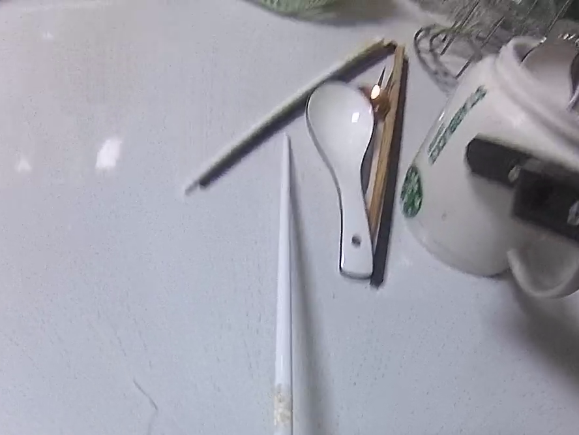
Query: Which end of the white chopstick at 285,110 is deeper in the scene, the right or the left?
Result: Right
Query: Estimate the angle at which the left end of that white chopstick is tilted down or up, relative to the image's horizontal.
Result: 38 degrees down
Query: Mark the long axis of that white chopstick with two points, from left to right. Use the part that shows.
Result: 186,195 and 389,36
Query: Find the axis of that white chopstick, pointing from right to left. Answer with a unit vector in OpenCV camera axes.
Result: x=-0.55, y=0.61, z=-0.57
